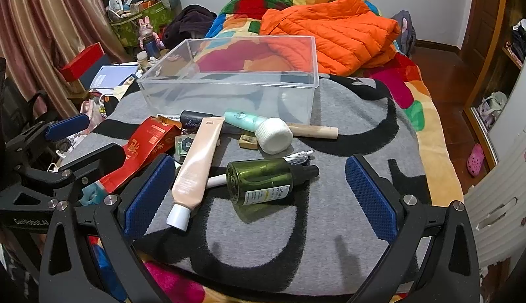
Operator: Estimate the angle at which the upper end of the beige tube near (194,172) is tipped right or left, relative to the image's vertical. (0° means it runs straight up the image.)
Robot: right by 19°
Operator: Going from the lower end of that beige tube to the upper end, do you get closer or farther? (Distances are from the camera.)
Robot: farther
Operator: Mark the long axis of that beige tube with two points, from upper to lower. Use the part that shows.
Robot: (215,114) and (176,229)
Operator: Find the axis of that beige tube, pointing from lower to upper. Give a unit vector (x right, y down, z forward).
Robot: [0.14, -0.85, 0.50]
